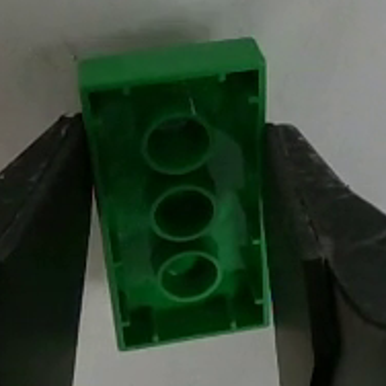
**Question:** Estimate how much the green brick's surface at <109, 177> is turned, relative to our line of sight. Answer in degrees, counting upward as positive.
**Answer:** -35

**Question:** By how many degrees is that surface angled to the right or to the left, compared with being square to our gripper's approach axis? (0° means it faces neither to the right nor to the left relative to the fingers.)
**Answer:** To the right by 7°

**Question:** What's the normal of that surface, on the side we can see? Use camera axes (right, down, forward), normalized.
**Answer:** [0.10, 0.58, -0.81]

